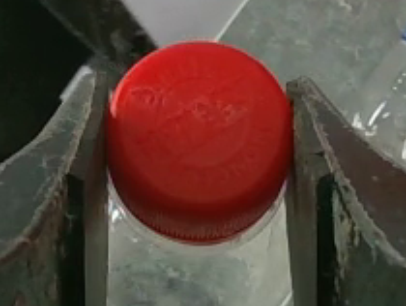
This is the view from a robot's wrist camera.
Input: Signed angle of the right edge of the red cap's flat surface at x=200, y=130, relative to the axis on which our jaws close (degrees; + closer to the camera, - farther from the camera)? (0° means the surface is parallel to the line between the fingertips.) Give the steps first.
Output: Normal (right, down, forward): x=0.02, y=-0.27, z=-0.96
Line between the fingertips: x=1.00, y=-0.01, z=-0.01
Result: -1
